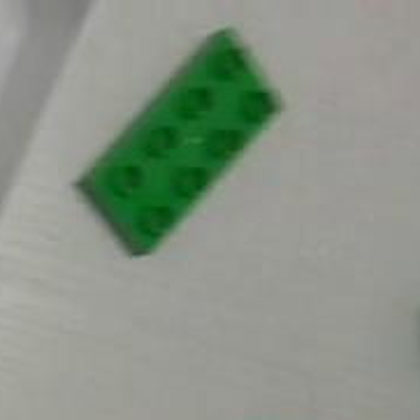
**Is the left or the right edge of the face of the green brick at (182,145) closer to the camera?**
Left

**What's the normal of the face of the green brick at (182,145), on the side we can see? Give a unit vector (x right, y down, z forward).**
(0.58, -0.02, -0.81)

